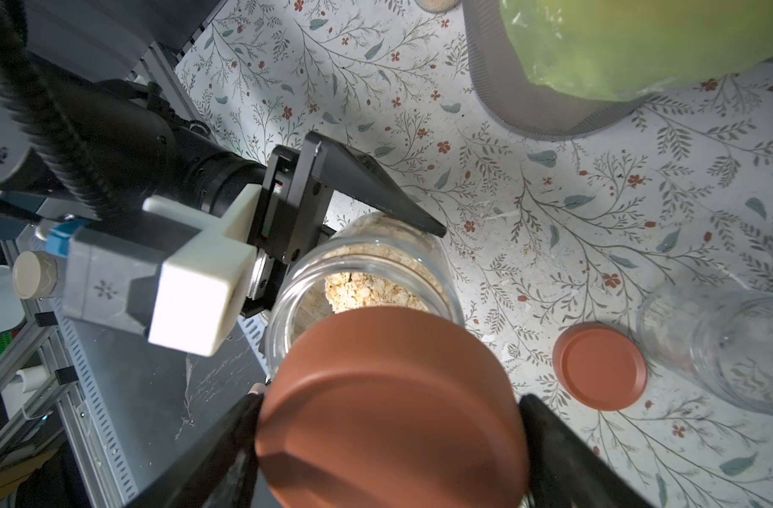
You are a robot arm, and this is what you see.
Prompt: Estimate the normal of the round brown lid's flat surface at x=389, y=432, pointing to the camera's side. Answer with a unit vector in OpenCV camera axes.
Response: x=-0.10, y=0.28, z=-0.95

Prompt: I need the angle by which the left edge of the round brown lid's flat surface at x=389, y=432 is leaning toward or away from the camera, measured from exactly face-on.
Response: 7° away

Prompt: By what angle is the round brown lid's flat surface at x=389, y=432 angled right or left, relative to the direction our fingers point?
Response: 4° left

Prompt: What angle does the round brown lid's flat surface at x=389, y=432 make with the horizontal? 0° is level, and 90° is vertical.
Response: 22°

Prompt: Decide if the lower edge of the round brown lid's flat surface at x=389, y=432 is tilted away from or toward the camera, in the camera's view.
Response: Away

